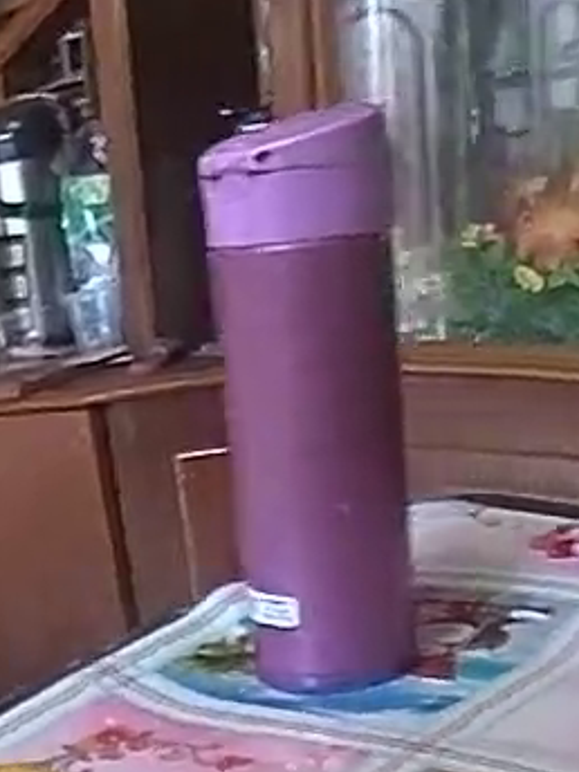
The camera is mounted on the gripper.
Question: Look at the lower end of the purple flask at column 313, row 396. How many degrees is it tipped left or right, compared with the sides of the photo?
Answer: 4° right

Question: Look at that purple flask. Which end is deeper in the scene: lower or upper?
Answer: the lower end

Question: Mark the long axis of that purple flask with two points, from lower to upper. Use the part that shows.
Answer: column 336, row 690 and column 295, row 108

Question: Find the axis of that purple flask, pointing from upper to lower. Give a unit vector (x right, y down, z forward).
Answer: x=0.09, y=0.99, z=0.14

